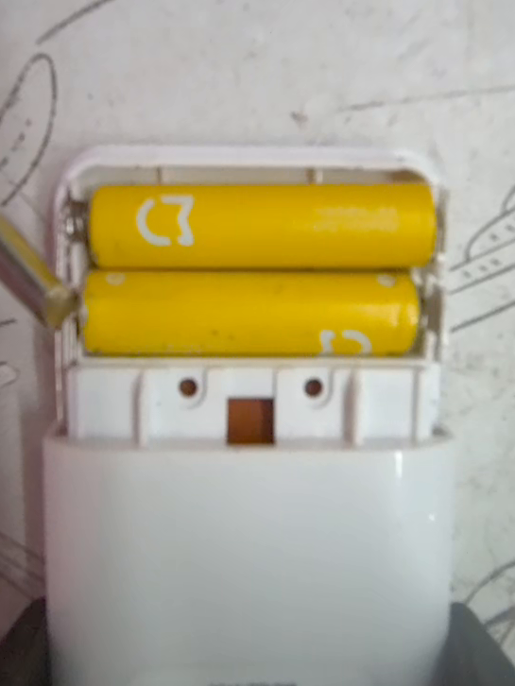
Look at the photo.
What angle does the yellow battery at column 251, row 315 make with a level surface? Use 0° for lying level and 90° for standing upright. 0 degrees
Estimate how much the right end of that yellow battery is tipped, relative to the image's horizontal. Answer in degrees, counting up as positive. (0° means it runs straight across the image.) 1
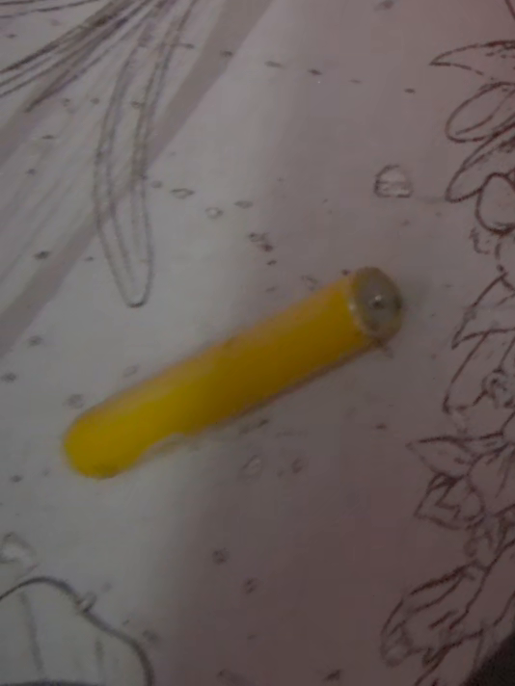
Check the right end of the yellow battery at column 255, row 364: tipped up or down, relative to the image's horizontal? Up
